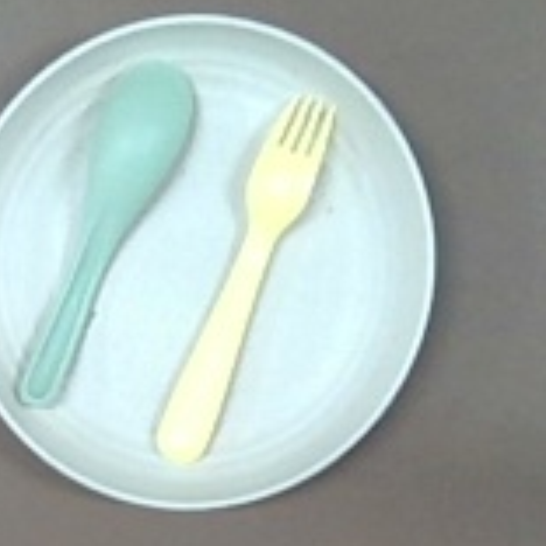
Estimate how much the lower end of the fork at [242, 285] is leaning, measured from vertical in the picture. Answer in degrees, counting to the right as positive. -21
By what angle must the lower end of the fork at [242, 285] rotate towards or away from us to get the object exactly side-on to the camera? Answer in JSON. {"turn": "towards", "degrees": 3}
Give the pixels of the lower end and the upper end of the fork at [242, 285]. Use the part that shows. [173, 461] and [315, 97]
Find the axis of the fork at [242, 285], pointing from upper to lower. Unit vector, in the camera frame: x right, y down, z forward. x=-0.36, y=0.93, z=0.03
